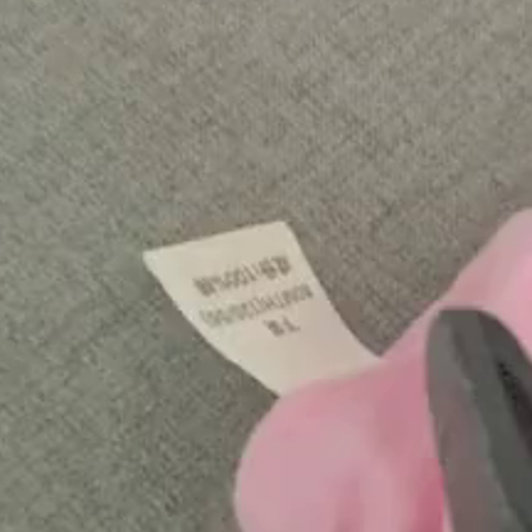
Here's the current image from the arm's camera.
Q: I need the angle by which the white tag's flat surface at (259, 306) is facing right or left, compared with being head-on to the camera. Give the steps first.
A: Normal (right, down, forward): [0.12, -0.43, -0.90]
Result: right by 7 degrees
